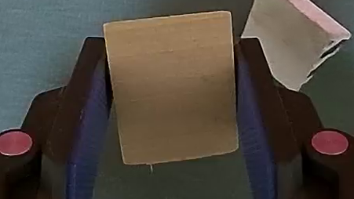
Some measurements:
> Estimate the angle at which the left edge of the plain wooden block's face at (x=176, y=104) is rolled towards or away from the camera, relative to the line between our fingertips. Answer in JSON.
{"direction": "away", "degrees": 3}
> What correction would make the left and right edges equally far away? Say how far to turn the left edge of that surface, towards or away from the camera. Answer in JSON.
{"turn": "towards", "degrees": 2}
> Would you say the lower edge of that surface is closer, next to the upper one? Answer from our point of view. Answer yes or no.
No.
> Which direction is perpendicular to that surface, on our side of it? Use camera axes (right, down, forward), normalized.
[-0.03, 0.55, -0.83]
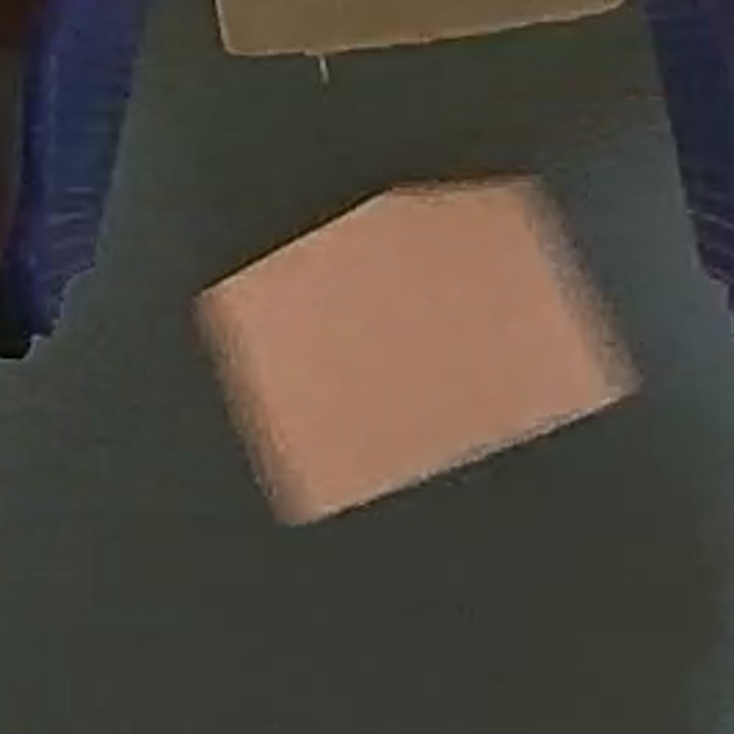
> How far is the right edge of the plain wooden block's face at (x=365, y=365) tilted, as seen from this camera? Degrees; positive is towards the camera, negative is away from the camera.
-1
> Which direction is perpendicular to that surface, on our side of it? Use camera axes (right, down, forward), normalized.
[0.01, -0.11, -0.99]
